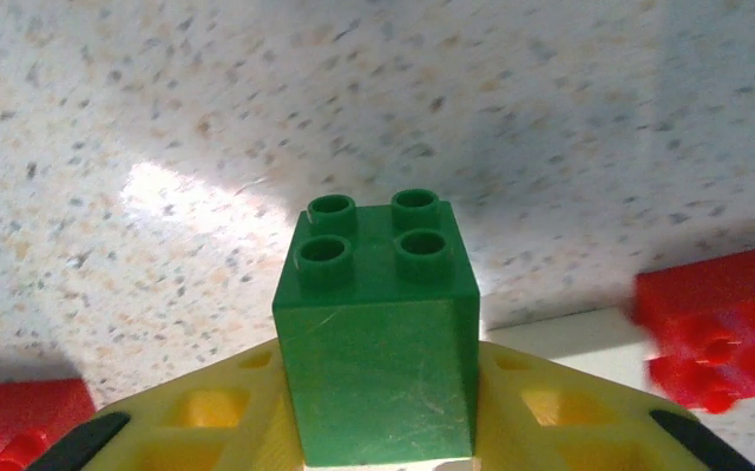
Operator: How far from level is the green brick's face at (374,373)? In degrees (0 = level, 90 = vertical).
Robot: 2°.
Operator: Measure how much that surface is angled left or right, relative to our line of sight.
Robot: Right by 1°.
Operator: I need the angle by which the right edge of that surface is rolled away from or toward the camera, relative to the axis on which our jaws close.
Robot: Away from the camera by 2°.
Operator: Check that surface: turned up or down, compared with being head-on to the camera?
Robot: Down.
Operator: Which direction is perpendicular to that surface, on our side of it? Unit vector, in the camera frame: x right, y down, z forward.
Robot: (0.02, 0.47, -0.88)
